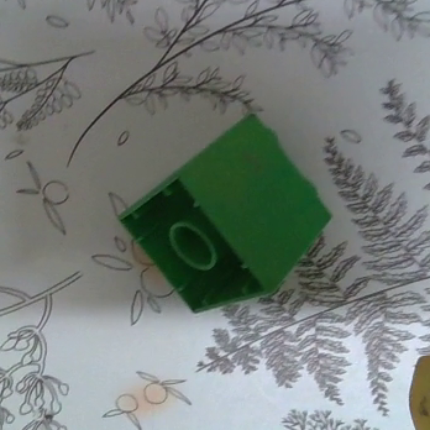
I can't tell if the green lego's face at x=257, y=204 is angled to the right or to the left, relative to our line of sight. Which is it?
right

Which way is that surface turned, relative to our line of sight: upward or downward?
up

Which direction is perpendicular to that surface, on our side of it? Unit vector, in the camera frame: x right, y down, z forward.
(0.52, -0.33, -0.78)

